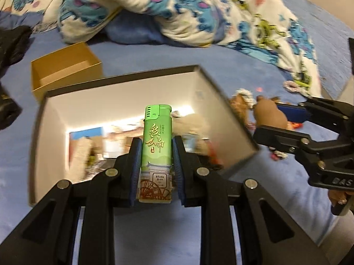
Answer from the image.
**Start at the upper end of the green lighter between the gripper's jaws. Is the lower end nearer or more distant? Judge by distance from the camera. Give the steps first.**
Ends: lower column 154, row 202; upper column 158, row 104
Axis, upper to lower (right, down, forward): x=0.03, y=0.89, z=-0.45
Result: nearer

